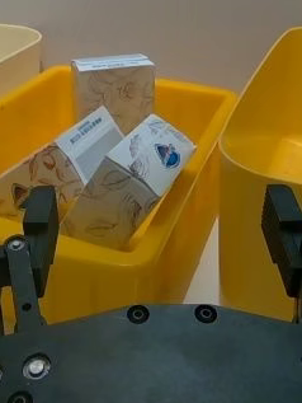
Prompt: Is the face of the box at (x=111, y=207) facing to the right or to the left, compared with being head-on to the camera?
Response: to the left

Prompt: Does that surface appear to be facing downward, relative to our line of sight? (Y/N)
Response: Y

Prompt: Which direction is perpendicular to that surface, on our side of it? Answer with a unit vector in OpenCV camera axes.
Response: [-0.36, 0.50, -0.79]

